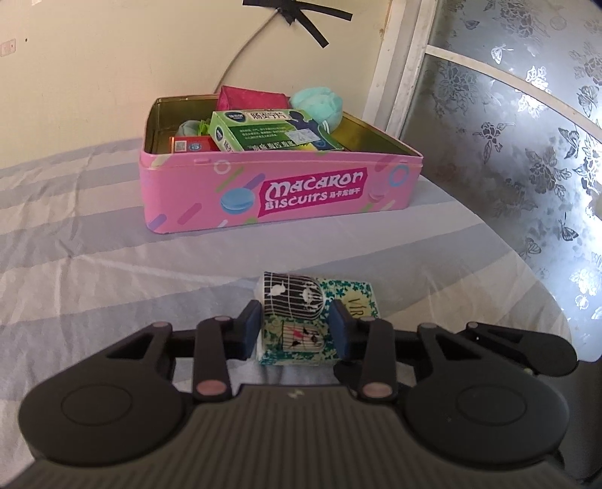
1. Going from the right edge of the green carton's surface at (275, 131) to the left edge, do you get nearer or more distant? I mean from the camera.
Nearer.
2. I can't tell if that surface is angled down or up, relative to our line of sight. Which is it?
Up.
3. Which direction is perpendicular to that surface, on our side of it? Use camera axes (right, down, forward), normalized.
x=0.42, y=-0.54, z=-0.73
